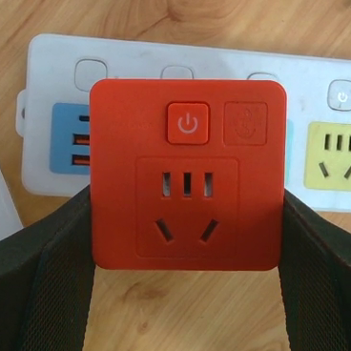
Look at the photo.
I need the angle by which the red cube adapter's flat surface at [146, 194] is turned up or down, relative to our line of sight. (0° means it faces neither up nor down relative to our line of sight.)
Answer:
Down by 13 degrees
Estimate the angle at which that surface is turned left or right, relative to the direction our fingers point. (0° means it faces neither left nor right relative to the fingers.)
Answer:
0 degrees
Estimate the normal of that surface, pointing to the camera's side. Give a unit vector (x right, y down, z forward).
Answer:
(-0.04, 0.18, -0.98)
